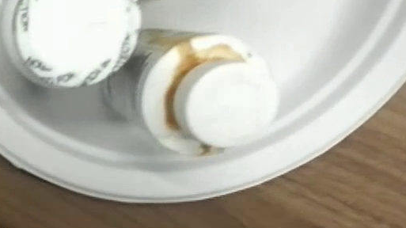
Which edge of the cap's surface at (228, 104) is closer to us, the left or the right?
Left.
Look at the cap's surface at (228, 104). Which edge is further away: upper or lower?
Lower.
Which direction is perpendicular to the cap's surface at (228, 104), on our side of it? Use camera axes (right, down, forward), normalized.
x=0.28, y=0.18, z=-0.94
